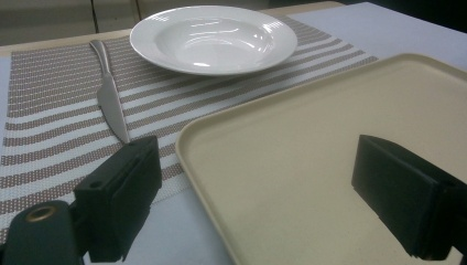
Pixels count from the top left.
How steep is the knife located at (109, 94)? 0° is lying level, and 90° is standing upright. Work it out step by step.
Ends: lower (119, 144); upper (99, 39)
Axis, upper to lower (right, down, forward): x=0.43, y=0.66, z=-0.62
Up: x=0.05, y=-0.72, z=-0.69
Result: 2 deg
